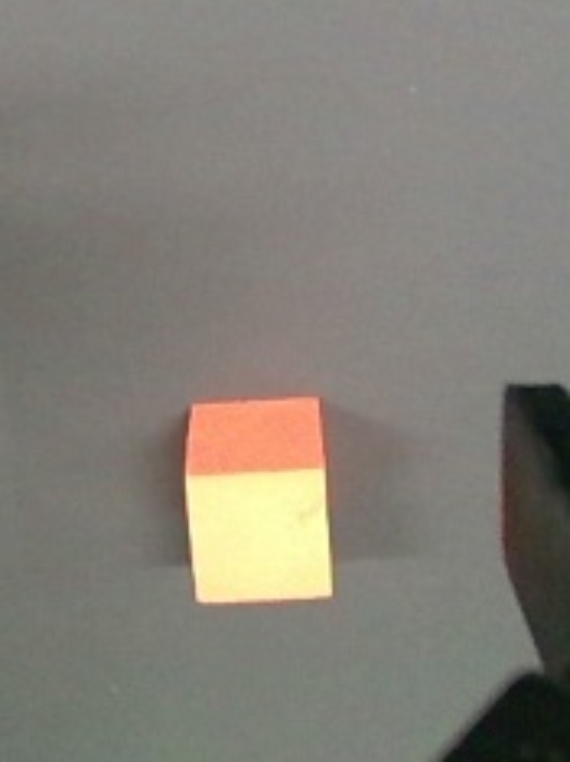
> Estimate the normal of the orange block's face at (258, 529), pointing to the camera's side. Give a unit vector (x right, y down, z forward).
(0.02, 0.47, -0.88)
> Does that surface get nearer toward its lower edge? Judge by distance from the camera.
no
